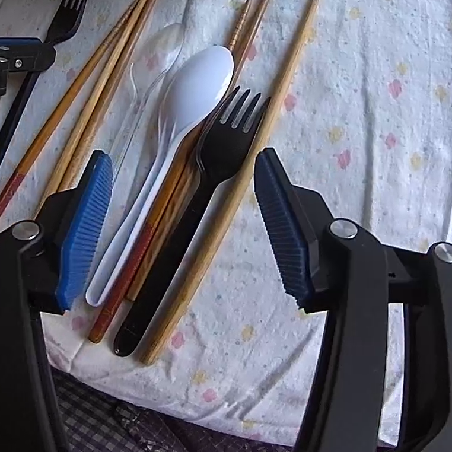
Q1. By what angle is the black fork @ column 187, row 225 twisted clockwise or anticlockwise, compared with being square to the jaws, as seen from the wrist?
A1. 27 deg clockwise

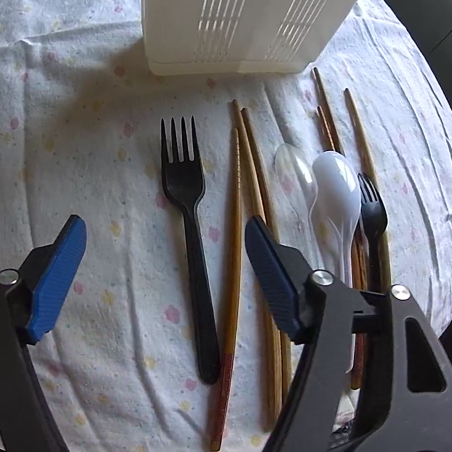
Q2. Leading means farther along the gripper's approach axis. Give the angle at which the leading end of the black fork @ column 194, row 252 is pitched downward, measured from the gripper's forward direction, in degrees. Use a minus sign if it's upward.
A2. -54

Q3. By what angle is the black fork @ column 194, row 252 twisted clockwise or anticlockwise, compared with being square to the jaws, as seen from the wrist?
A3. 8 deg anticlockwise

